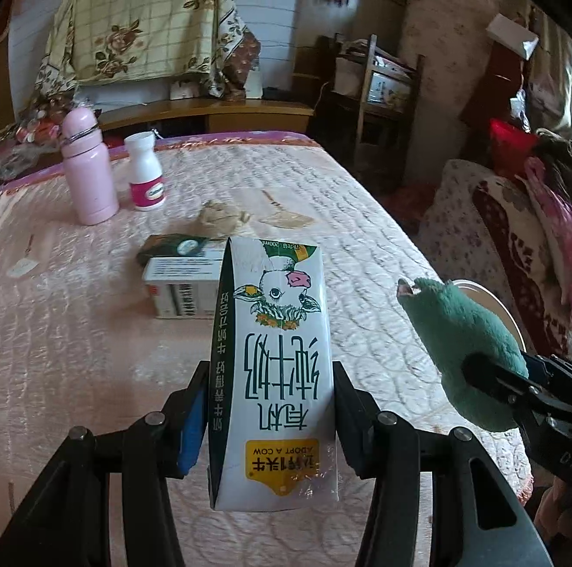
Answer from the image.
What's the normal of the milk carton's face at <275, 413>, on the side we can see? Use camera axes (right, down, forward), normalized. (0.21, -0.46, -0.86)
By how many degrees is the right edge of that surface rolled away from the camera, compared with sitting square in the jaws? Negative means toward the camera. 8
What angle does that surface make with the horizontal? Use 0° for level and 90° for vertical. 15°
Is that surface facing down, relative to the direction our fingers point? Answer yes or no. No
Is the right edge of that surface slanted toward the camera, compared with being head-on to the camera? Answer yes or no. No
